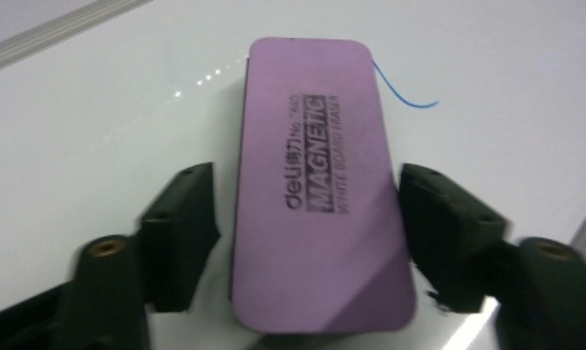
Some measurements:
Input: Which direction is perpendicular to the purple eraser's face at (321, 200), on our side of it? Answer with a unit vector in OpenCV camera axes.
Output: x=0.12, y=-0.43, z=-0.90
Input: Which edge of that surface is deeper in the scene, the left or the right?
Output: The right edge
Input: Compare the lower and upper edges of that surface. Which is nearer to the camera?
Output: The lower edge
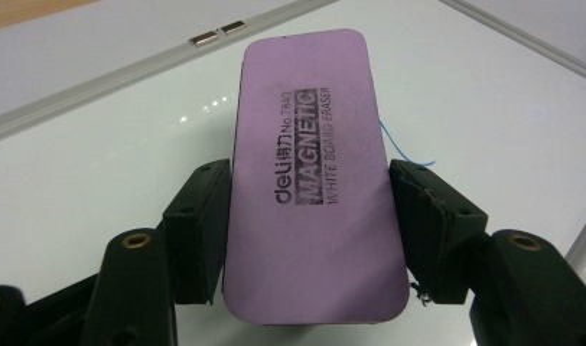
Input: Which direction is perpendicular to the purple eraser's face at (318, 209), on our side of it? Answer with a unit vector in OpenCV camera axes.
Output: x=-0.09, y=-0.38, z=-0.92
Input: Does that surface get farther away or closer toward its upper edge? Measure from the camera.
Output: Farther away
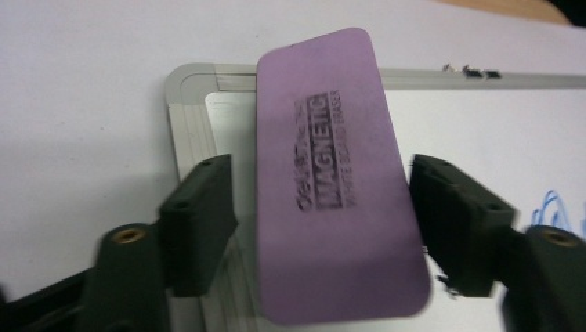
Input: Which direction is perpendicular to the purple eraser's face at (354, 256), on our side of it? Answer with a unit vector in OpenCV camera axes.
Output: x=-0.25, y=-0.35, z=-0.90
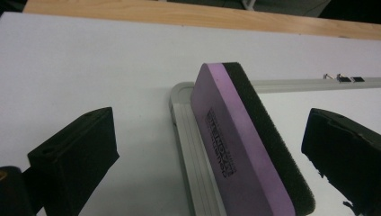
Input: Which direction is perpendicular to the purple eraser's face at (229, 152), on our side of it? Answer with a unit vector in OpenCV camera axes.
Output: x=-0.93, y=0.08, z=-0.36
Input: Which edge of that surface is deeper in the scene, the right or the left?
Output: The left edge
